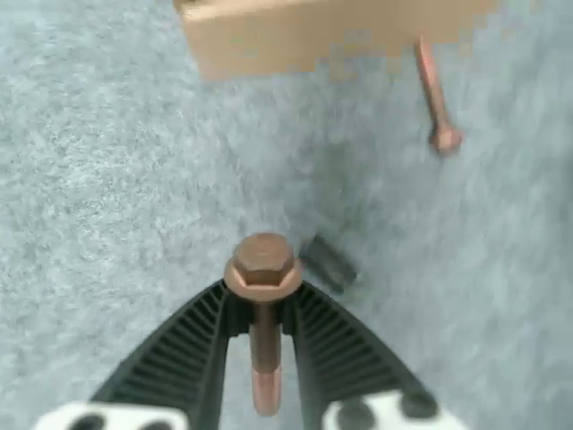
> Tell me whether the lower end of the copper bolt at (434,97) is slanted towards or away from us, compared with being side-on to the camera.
Towards us
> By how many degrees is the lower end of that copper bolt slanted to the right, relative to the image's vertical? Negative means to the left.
14
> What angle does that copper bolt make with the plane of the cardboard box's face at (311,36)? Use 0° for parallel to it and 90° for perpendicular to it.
84 degrees
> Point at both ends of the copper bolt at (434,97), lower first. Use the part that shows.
(448,153) and (420,38)
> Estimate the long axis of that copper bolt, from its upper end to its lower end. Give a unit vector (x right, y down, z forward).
(0.14, 0.96, -0.23)
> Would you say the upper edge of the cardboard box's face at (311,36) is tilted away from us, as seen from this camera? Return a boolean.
False
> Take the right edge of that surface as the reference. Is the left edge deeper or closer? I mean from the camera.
Closer
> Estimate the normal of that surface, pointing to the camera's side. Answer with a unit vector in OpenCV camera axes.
(0.21, 0.97, -0.15)
